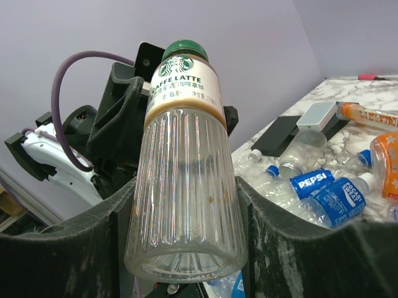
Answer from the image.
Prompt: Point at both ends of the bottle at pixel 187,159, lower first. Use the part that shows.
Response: 187,282 and 187,40

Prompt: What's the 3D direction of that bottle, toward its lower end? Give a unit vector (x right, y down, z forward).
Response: x=0.03, y=0.78, z=-0.62

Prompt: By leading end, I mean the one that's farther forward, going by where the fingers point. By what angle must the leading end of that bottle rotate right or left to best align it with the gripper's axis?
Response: turn it right by 2 deg

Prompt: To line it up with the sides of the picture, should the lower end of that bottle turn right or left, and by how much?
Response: 0 deg

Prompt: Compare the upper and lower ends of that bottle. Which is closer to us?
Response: lower

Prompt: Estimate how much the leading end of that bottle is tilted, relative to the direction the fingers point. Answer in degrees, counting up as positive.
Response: 2

